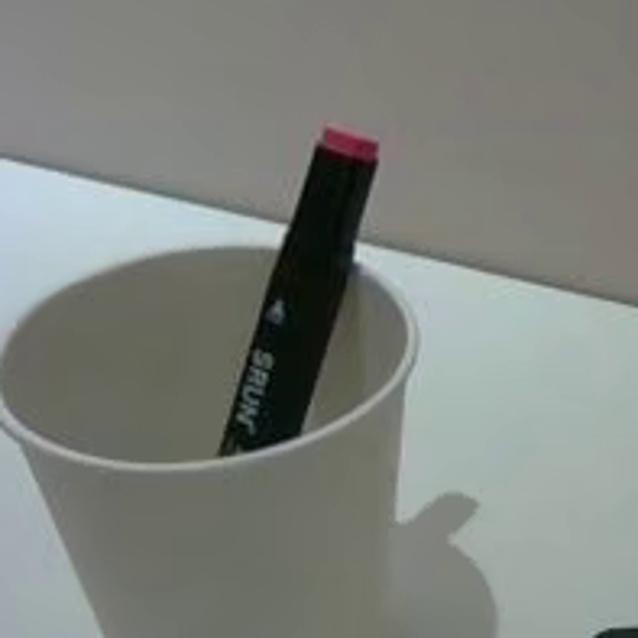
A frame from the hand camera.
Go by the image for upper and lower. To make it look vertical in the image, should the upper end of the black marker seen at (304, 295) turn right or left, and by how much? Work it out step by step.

Ends: upper (350, 133); lower (256, 462)
Result: turn it 16° left

